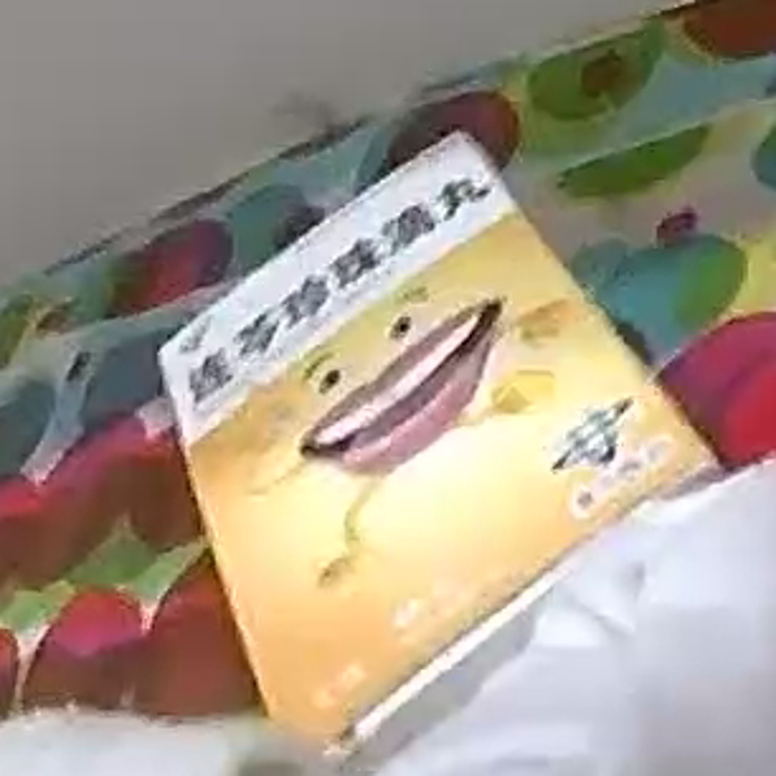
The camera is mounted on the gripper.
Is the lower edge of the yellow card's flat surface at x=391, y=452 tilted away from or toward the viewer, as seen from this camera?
toward the viewer
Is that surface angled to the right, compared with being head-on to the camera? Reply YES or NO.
NO
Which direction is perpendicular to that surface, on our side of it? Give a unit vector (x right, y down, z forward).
x=-0.48, y=-0.67, z=-0.56
